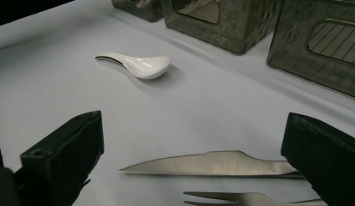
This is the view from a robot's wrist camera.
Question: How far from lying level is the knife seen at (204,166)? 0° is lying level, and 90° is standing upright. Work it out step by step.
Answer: Ends: left (119,166); right (300,164)
Axis, right to left (right, down, forward): [-0.99, 0.06, 0.13]
Up: [-0.13, -0.67, -0.73]
Result: 1 degree

